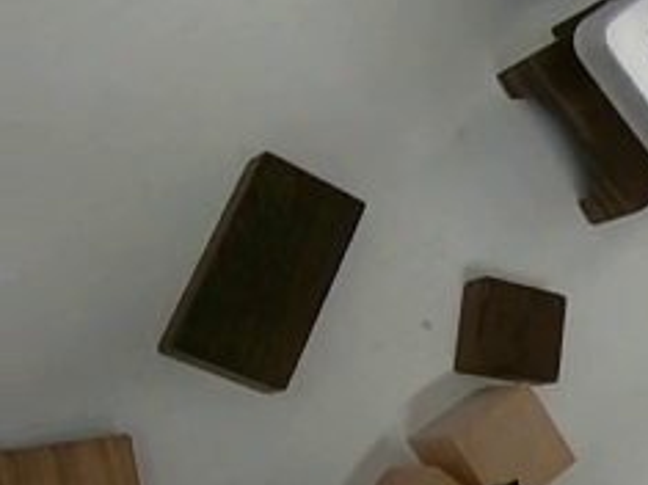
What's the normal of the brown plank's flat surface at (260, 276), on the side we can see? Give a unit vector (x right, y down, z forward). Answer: x=0.34, y=-0.17, z=-0.93
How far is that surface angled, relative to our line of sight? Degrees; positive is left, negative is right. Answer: -17
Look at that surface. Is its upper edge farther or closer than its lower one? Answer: farther
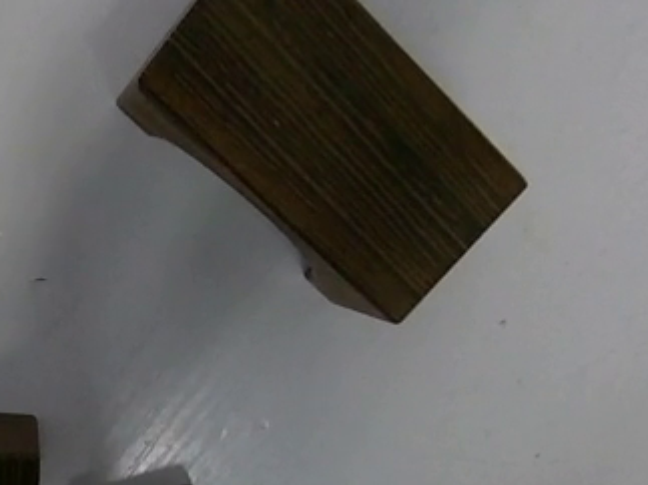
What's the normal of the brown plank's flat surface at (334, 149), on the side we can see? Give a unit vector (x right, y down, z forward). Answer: x=0.33, y=0.08, z=-0.94
